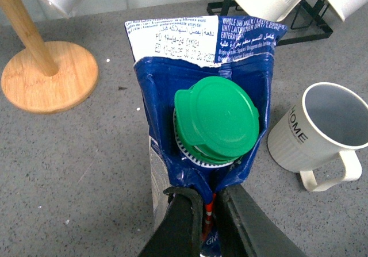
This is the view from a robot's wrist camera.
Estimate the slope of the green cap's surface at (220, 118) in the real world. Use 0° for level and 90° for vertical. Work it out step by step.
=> Normal (right, down, forward): x=0.30, y=-0.32, z=-0.90
Up: x=0.11, y=-0.49, z=-0.86
Result: 15 degrees
